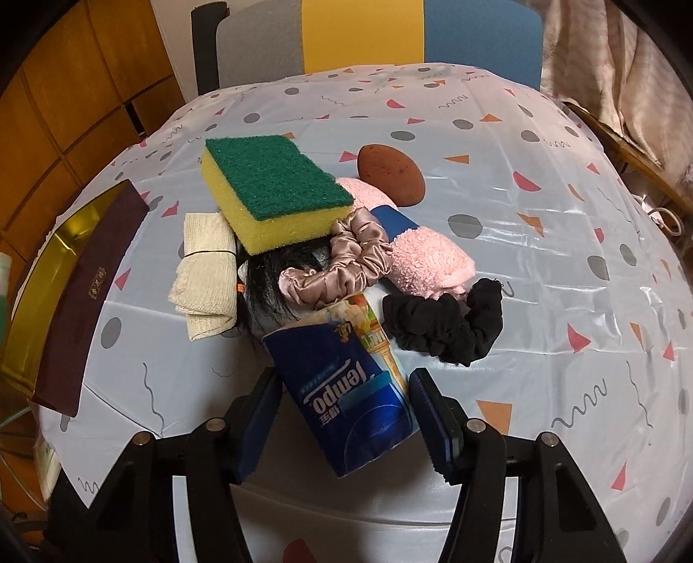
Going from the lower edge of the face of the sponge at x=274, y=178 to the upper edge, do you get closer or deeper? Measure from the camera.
deeper
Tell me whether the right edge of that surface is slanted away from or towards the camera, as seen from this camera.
away from the camera
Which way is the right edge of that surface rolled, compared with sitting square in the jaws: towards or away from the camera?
away from the camera
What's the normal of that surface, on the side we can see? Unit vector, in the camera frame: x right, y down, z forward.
x=0.34, y=-0.60, z=-0.72
